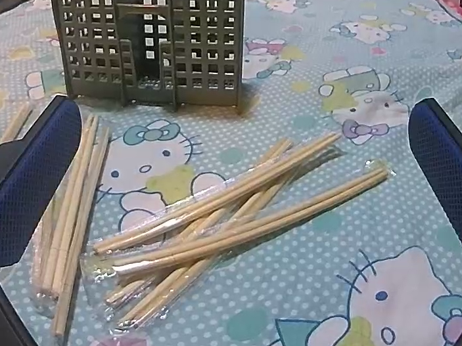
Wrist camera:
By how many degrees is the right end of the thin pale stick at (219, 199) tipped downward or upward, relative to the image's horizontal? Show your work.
Ends: right (339, 132); left (94, 252)
Result: up by 26 deg
